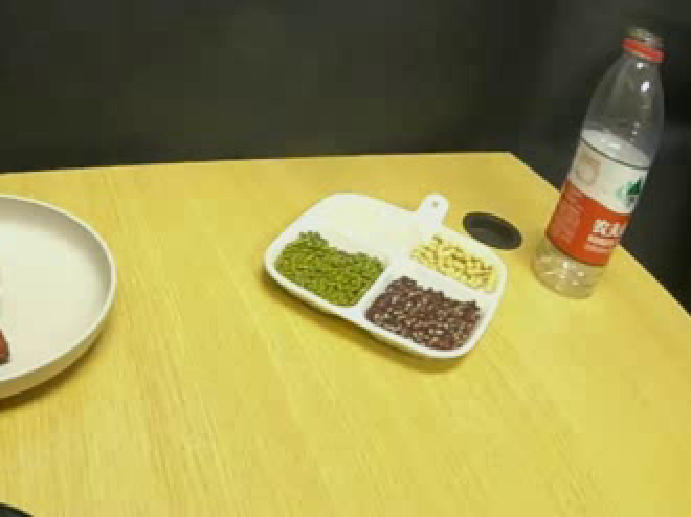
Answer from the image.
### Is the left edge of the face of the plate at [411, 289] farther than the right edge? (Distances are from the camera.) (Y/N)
N

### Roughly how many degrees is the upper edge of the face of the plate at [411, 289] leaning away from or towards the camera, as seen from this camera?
away by 53 degrees

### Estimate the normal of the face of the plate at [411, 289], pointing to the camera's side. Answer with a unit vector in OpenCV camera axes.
x=0.21, y=-0.79, z=-0.57

